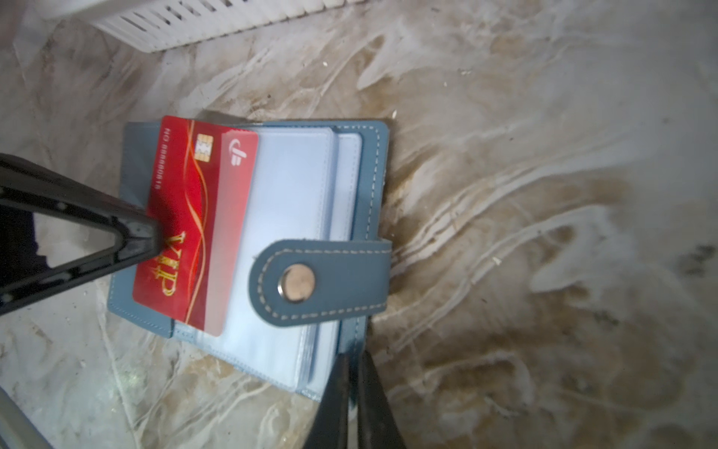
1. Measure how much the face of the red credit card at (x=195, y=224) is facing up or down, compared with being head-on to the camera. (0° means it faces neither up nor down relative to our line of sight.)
up by 1 deg
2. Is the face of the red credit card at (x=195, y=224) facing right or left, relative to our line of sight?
left
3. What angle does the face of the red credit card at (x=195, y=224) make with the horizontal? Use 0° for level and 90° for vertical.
5 deg
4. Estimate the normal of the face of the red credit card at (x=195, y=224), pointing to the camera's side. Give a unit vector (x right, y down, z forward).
x=-0.25, y=-0.01, z=-0.97
